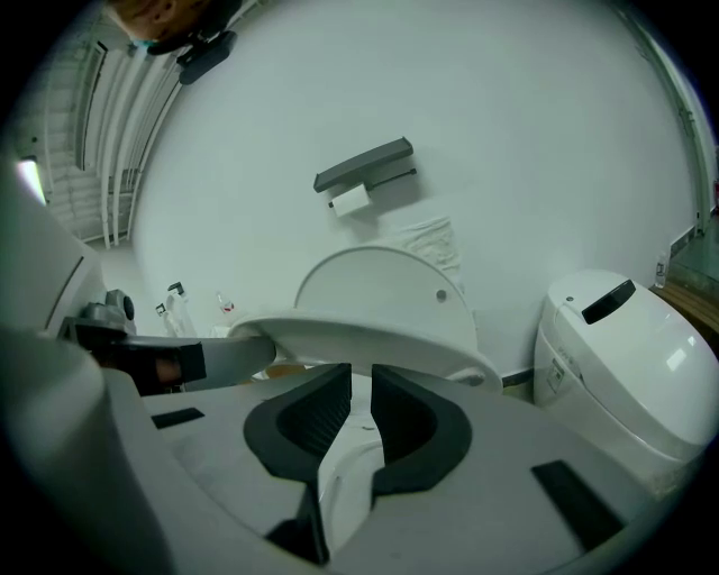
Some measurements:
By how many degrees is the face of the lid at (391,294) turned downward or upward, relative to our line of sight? 16° down
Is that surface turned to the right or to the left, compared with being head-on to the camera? Left
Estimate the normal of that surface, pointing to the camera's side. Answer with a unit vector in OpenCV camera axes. x=-0.34, y=0.23, z=-0.91
